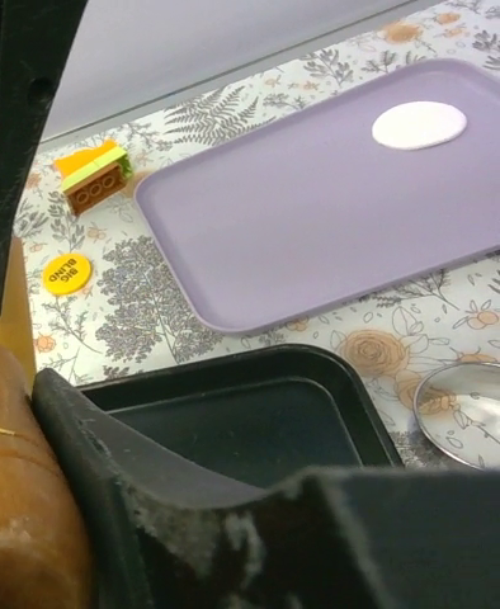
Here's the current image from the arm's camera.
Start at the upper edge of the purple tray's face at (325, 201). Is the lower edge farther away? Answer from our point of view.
No

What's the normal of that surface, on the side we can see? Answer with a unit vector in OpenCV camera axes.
[-0.05, -0.59, -0.81]

